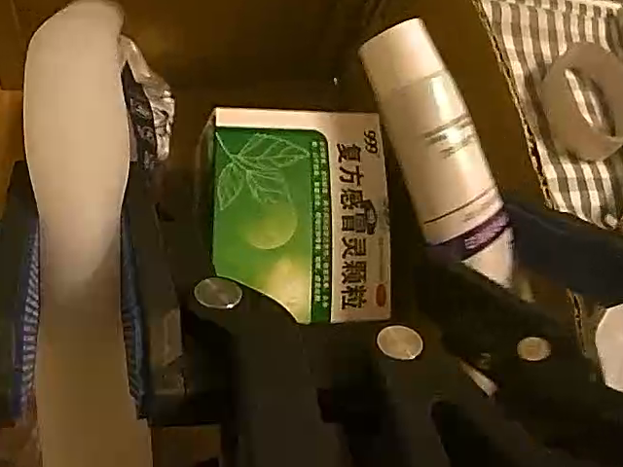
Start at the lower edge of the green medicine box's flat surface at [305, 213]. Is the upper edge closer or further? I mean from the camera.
Further.
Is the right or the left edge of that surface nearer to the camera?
The left edge.
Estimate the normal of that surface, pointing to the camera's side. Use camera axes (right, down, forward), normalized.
[0.29, -0.21, -0.93]
